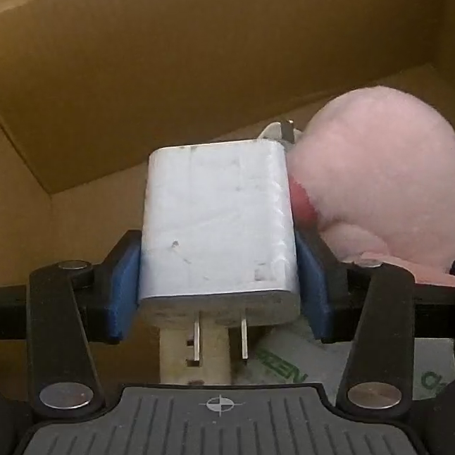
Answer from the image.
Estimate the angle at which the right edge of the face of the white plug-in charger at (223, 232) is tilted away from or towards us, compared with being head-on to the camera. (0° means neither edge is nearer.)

towards us by 6 degrees

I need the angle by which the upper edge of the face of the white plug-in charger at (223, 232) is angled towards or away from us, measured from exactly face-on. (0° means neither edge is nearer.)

away from us by 29 degrees

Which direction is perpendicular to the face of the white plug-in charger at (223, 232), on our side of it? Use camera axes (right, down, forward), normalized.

x=-0.08, y=-0.49, z=-0.87

